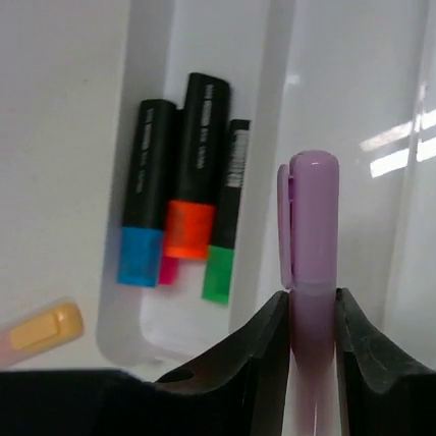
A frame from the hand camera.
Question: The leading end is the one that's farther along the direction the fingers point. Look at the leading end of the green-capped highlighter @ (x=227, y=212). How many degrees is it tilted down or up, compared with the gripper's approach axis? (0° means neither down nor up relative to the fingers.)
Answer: up by 44 degrees

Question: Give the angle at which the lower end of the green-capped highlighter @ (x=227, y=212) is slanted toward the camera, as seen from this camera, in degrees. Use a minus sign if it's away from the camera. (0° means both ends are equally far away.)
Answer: -1

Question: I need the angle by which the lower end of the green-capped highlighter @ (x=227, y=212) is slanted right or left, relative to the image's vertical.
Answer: left by 9 degrees

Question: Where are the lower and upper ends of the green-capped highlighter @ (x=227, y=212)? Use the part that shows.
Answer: (x=213, y=302) and (x=242, y=120)

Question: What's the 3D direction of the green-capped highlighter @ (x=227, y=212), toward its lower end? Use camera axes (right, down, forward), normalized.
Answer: x=-0.16, y=0.99, z=0.04

